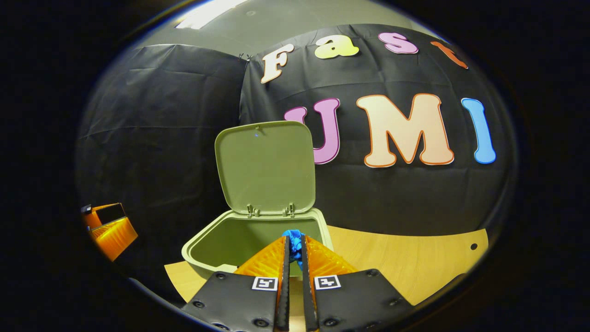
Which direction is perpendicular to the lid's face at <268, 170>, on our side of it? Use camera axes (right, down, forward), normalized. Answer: [0.02, 0.13, -0.99]
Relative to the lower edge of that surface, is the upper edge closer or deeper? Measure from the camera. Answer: closer
